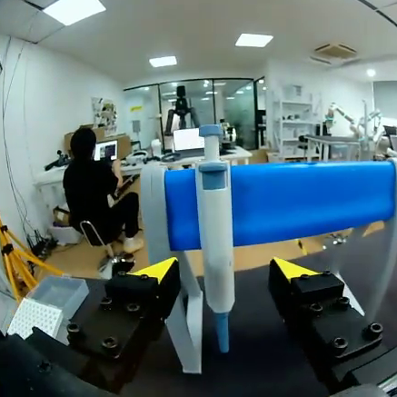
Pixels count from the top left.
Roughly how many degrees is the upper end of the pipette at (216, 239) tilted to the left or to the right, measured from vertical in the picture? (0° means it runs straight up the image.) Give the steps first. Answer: Ends: upper (210, 125); lower (225, 352)
Result: to the left by 4 degrees
